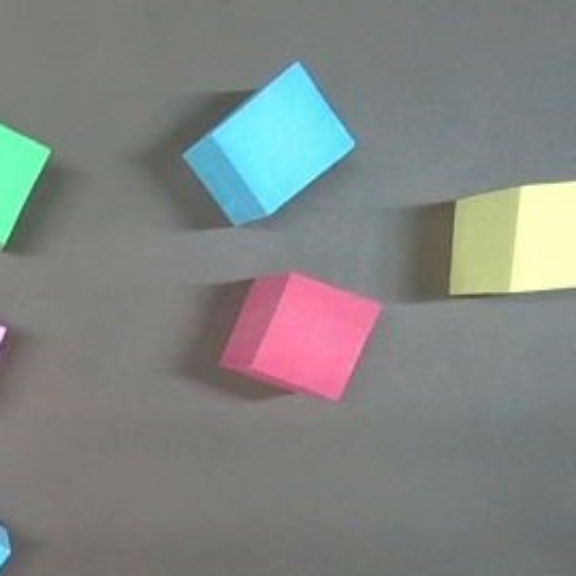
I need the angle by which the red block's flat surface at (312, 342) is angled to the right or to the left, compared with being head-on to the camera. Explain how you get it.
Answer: Normal (right, down, forward): (0.37, -0.02, -0.93)
Result: to the right by 23°
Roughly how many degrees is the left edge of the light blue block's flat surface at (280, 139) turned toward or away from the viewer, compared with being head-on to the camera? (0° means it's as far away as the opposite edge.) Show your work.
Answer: Normal (right, down, forward): (0.35, -0.01, -0.94)
Result: toward the viewer by 20°
